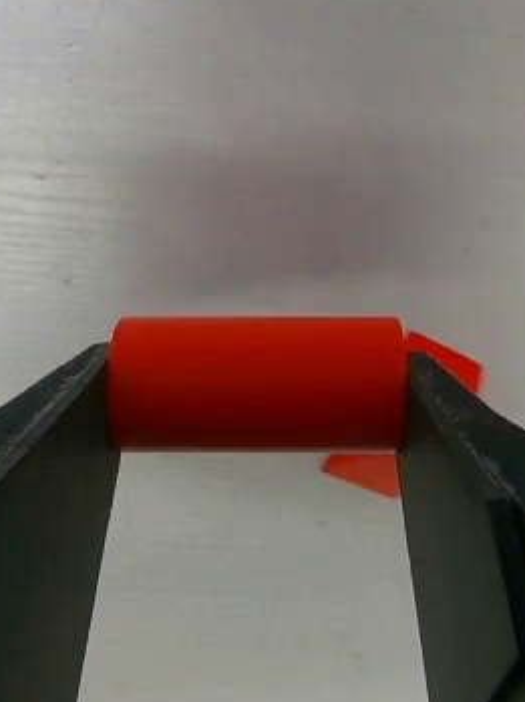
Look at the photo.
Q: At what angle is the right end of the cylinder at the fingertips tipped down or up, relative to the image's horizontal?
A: down by 1°
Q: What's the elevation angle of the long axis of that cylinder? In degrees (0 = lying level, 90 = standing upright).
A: 8°
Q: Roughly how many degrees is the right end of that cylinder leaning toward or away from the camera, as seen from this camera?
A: toward by 3°
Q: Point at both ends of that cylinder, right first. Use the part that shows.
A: x=406, y=388 and x=107, y=384
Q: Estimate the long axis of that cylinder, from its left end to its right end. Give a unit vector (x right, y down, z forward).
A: [1.00, 0.01, -0.05]
